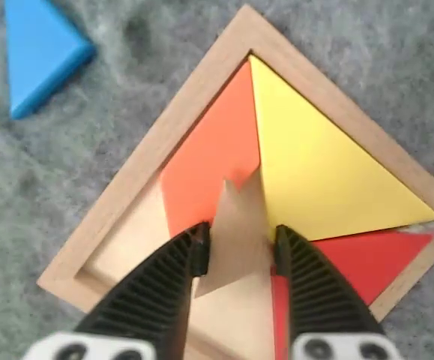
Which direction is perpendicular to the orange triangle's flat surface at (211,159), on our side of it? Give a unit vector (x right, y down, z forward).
(0.02, 0.24, -0.97)

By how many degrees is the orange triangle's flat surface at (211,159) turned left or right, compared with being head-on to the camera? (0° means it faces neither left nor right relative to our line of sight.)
0 deg.

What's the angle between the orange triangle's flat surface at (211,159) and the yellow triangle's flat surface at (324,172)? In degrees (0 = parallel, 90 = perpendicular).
2 deg.

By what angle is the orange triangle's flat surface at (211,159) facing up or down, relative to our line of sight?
10 deg down.

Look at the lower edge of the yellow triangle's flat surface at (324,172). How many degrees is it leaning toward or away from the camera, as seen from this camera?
15 deg away.

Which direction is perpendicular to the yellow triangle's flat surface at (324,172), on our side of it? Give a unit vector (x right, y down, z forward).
(0.03, 0.26, -0.96)

